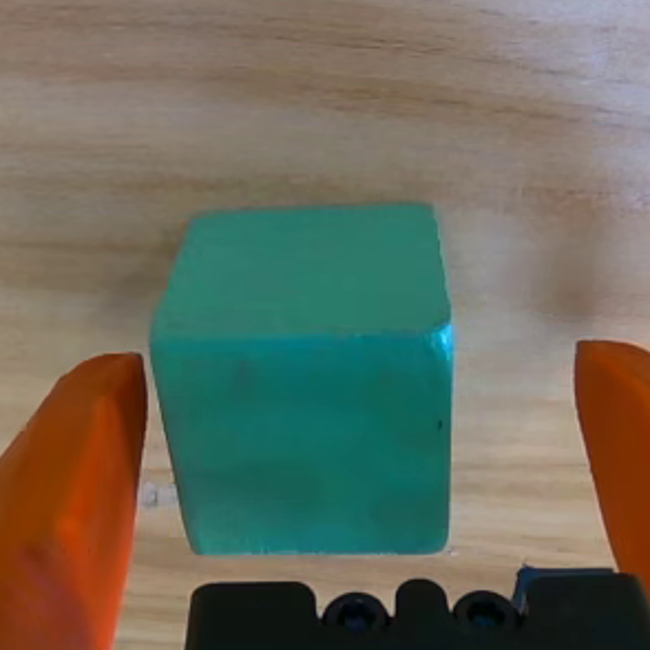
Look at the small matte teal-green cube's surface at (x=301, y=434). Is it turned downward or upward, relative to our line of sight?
down
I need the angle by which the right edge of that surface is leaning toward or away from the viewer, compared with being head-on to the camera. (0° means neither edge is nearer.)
4 deg toward
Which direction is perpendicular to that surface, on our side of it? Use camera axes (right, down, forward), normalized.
[-0.03, 0.51, -0.86]
